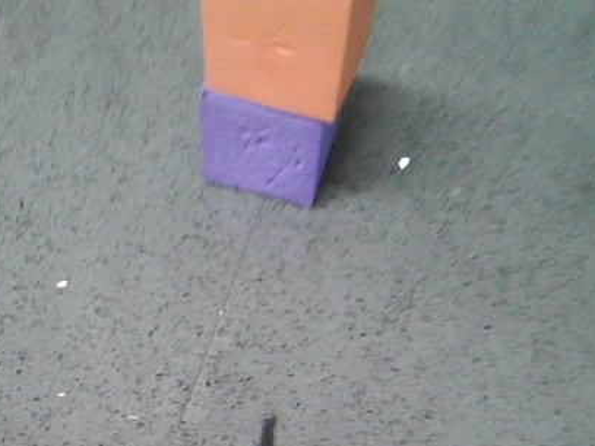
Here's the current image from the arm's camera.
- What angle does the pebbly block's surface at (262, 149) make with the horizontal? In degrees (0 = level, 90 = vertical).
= 90°
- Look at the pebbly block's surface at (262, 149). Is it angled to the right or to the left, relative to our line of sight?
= left
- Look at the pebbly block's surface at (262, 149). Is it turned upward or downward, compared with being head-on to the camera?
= down
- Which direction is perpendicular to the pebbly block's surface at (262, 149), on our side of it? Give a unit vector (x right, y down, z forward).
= (-0.26, 0.74, -0.62)
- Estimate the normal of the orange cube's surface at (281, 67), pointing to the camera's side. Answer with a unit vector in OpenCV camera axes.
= (-0.28, 0.75, -0.60)
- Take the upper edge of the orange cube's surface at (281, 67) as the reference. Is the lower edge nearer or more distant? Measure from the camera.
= more distant
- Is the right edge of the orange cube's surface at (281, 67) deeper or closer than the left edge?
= closer
